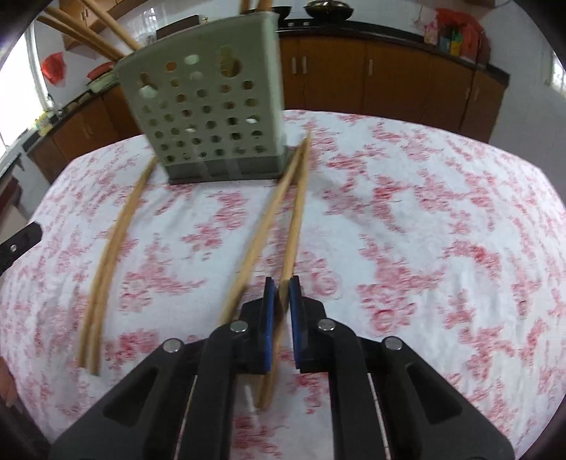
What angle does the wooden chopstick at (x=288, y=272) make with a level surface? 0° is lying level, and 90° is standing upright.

1 deg

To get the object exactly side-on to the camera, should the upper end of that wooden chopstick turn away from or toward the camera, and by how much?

Turn it toward the camera by 39 deg

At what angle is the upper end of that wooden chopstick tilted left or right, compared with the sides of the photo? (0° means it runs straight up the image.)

Right by 9 deg

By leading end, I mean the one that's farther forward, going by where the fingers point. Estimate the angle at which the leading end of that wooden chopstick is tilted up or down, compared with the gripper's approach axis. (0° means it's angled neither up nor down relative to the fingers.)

Up by 40 deg

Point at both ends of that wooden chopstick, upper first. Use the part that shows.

(x=309, y=133) and (x=263, y=408)

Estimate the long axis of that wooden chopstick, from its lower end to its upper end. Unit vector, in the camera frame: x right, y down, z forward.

x=0.16, y=-0.80, z=0.58

